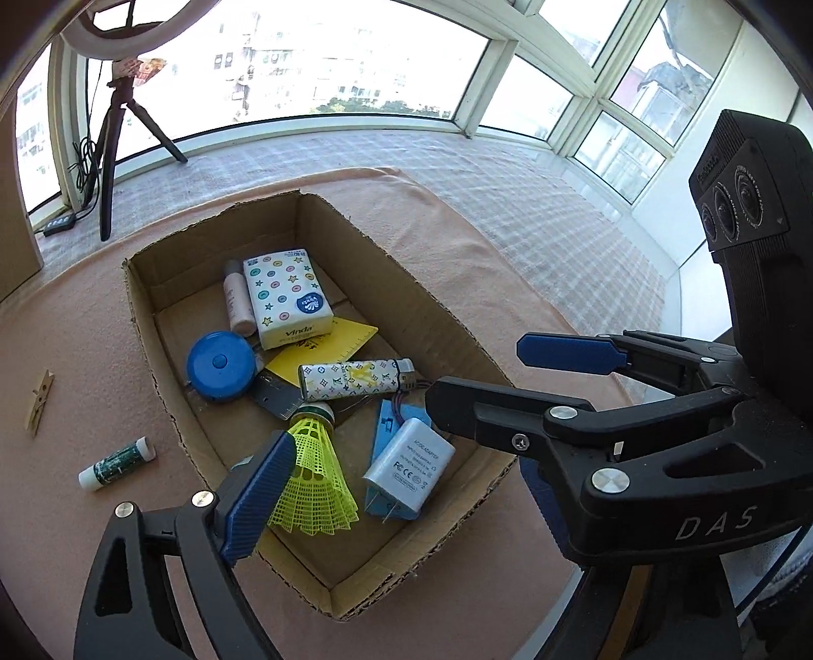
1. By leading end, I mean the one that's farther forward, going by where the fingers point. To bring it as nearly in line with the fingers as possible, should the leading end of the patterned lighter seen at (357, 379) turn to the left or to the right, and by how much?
turn it 54° to the left
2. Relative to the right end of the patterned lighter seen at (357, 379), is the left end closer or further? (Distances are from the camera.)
closer
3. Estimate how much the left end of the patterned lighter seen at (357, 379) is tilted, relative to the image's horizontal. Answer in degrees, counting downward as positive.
7
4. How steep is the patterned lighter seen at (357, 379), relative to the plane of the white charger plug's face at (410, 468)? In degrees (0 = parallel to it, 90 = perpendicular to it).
11°
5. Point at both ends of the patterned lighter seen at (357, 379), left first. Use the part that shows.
(300, 386) and (415, 371)
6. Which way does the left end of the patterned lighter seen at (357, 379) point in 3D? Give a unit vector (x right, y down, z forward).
(-0.80, 0.03, -0.60)
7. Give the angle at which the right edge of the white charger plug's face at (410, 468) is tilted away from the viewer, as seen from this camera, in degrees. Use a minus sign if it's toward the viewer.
22
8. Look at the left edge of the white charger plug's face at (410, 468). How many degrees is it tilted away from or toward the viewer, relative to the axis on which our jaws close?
20° toward the viewer
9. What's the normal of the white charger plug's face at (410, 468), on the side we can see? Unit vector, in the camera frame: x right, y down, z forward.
(0.36, -0.46, -0.81)
